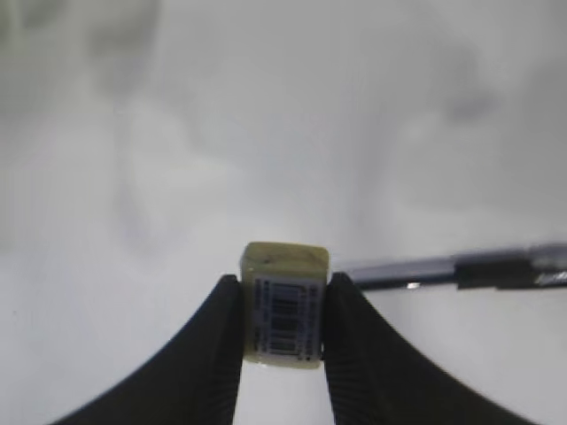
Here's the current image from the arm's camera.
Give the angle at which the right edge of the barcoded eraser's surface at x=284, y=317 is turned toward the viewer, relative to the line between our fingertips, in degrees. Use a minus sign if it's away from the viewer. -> 6
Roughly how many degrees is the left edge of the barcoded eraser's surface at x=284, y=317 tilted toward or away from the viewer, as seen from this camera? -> Away by 5 deg
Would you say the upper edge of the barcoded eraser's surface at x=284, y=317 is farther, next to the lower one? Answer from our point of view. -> No
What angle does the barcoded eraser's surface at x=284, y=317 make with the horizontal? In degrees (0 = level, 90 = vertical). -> 7 deg
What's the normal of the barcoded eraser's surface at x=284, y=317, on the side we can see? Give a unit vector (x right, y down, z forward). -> x=-0.08, y=0.32, z=-0.94
